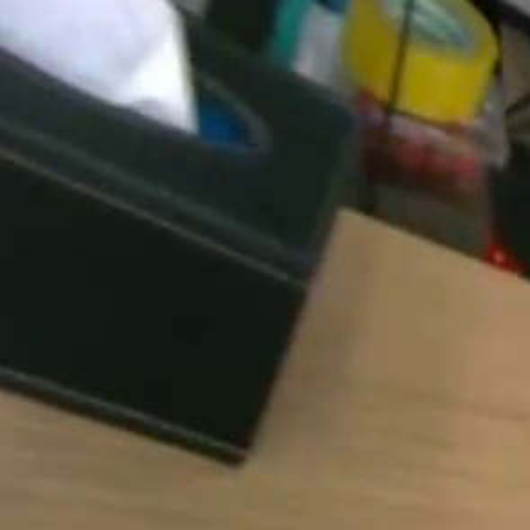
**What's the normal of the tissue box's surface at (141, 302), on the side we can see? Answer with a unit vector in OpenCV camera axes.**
x=-0.24, y=0.58, z=-0.78

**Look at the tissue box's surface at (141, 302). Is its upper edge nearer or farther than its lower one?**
Nearer.

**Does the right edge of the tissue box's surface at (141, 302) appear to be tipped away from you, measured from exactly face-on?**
No.

